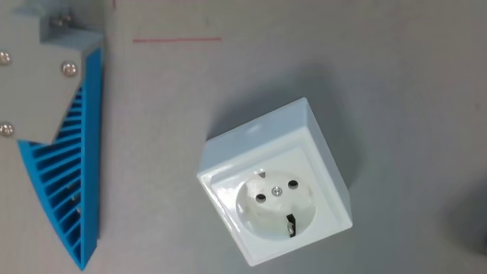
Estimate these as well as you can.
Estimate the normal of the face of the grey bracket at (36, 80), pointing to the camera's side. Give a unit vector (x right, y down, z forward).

(0.00, 0.37, -0.93)

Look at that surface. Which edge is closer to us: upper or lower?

upper

